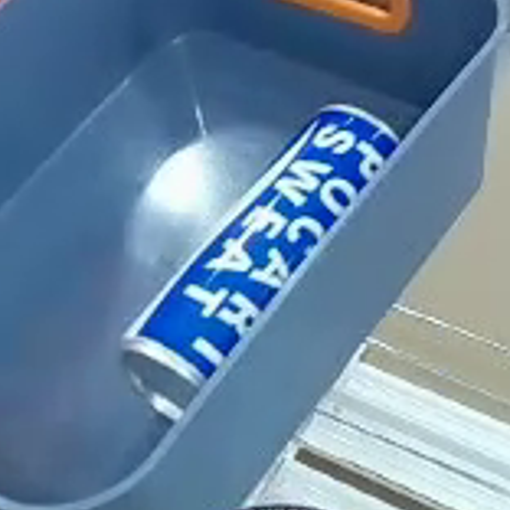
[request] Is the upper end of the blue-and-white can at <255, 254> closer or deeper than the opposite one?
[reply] deeper
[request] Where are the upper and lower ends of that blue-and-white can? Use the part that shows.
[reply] <375, 115> and <138, 394>
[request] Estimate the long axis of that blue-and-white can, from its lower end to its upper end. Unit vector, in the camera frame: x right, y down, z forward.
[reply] (0.57, -0.68, 0.45)
